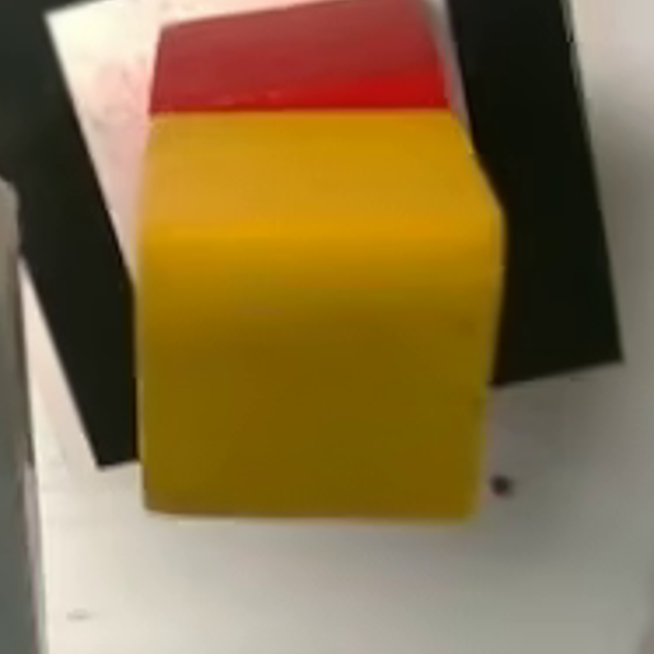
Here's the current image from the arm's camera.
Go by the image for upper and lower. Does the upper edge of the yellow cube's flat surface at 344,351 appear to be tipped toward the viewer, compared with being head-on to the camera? yes
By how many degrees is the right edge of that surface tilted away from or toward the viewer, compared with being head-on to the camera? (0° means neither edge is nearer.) 3 deg away
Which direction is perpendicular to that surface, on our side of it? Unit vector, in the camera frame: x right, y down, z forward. [0.03, 0.46, -0.89]
